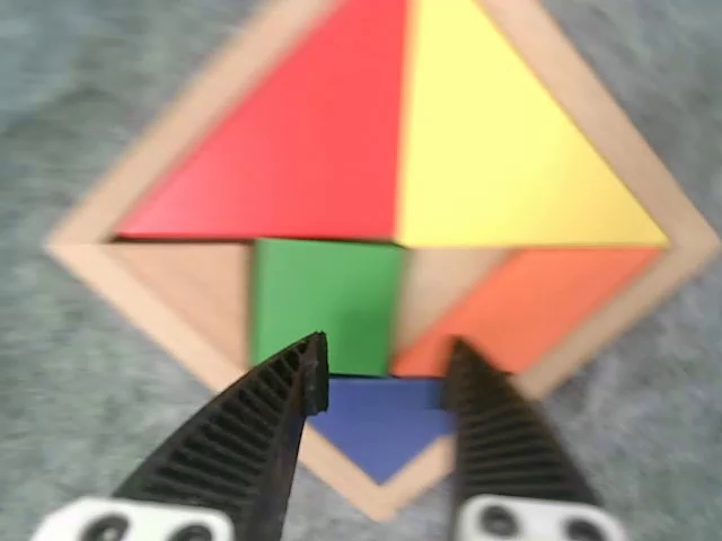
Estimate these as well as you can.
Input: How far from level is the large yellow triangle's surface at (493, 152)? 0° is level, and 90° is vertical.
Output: 1 deg
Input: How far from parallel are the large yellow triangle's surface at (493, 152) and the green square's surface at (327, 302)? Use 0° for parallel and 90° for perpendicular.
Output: 2 deg
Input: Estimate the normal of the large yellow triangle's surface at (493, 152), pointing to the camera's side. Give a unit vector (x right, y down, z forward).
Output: [0.02, 0.28, -0.96]
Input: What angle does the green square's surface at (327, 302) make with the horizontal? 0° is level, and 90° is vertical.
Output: 1 deg
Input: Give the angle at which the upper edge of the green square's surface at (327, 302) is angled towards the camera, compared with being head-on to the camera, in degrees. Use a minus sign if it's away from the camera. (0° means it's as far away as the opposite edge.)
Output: 18
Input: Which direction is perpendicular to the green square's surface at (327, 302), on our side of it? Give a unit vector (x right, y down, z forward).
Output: [0.04, 0.26, -0.97]
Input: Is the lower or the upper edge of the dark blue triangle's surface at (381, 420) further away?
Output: The lower edge
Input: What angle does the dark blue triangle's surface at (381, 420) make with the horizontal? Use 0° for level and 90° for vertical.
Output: 3 deg
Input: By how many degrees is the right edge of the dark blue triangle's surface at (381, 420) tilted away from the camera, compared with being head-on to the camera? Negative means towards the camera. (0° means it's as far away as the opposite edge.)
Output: 7
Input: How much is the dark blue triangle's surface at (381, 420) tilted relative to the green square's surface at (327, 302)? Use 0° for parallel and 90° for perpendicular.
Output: 3 deg
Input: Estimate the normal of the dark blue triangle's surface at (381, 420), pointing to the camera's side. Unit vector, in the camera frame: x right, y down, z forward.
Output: [0.07, 0.29, -0.95]
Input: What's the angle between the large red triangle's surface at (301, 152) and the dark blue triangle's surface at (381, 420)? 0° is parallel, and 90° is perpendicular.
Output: 3 deg
